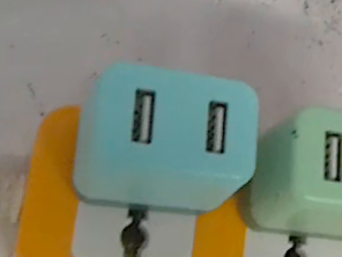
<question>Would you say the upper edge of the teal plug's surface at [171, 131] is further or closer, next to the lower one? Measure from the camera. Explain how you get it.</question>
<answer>Normal (right, down, forward): x=0.21, y=-0.22, z=-0.95
Result: Further</answer>
